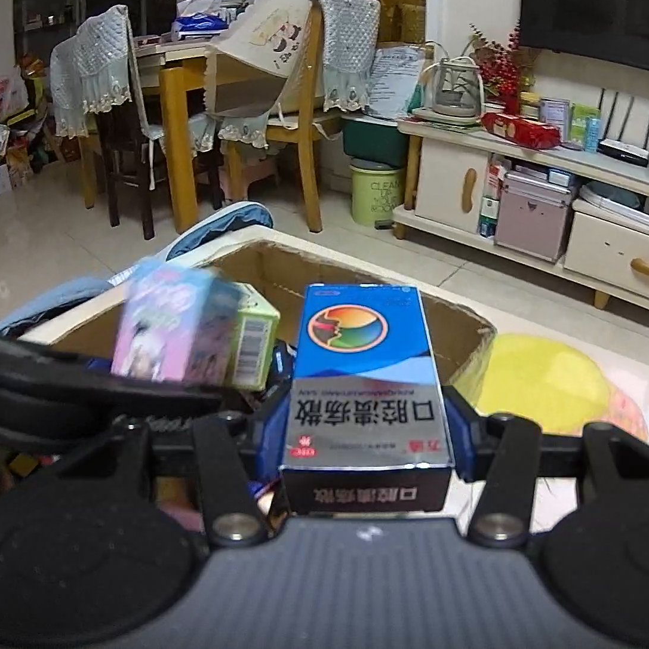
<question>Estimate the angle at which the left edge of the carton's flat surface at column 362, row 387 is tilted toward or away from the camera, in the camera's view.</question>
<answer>away by 1°</answer>
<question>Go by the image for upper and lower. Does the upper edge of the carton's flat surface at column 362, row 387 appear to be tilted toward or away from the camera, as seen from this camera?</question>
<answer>away</answer>
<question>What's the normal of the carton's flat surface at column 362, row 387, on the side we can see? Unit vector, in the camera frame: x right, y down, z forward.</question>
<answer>[-0.06, -0.81, -0.58]</answer>
